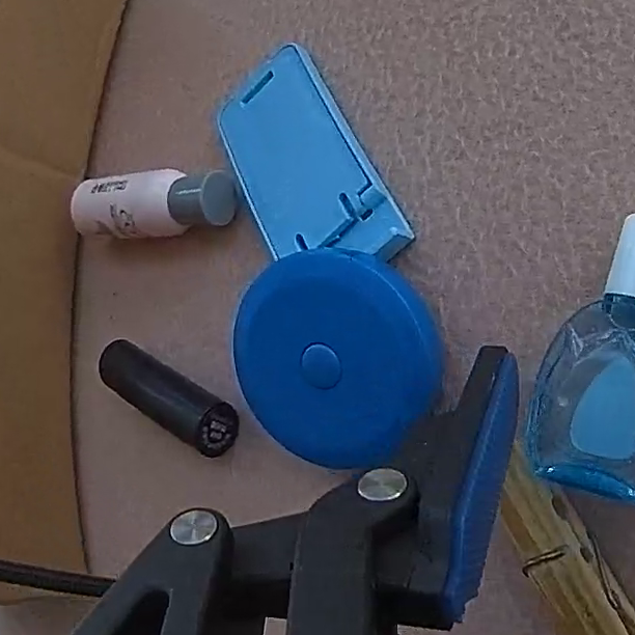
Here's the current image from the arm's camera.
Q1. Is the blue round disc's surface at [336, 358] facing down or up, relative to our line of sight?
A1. Down.

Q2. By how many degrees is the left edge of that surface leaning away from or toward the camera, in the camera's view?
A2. 25° away.

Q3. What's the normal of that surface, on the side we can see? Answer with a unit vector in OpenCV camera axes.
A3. [-0.45, 0.15, -0.88]

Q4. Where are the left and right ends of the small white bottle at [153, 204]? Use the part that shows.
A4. [70, 210] and [237, 198]

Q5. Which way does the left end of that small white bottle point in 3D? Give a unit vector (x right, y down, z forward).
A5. [-0.85, -0.01, 0.52]

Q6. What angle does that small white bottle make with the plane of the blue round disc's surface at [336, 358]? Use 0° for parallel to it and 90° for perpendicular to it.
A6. 5°.

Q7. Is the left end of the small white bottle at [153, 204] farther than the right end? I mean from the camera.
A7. Yes.

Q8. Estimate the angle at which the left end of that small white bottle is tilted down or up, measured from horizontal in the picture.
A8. 4° down.

